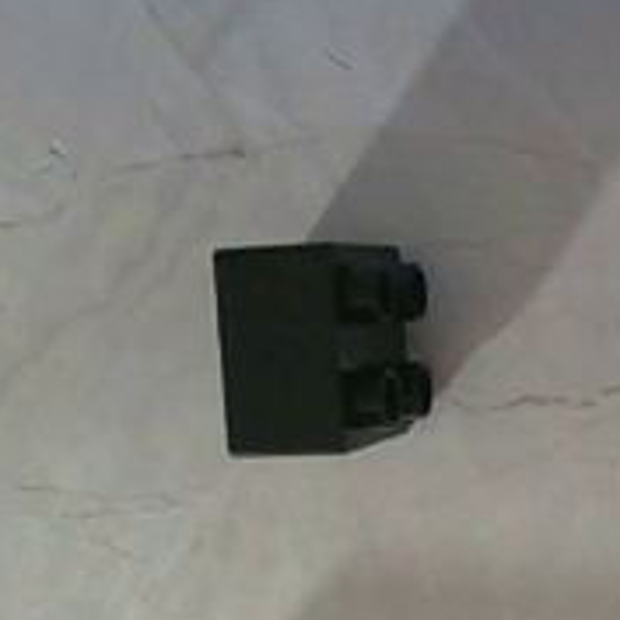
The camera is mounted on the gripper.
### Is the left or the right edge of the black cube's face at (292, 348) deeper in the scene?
Left.

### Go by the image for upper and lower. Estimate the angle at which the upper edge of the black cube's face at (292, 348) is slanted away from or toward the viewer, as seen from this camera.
3 degrees toward.

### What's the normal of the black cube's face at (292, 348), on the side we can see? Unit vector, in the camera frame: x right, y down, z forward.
x=-0.37, y=0.02, z=-0.93

